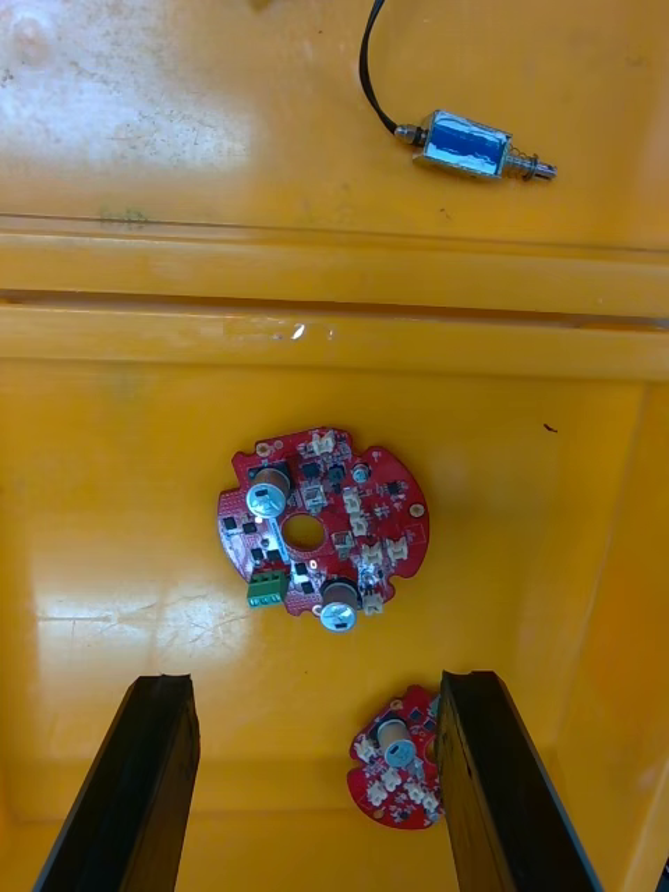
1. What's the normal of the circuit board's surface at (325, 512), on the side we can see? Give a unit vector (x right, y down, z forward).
x=-0.09, y=0.39, z=-0.92
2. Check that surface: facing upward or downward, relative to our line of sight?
Down.
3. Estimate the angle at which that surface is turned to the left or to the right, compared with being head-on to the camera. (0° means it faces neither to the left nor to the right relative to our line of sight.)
Left by 7°.
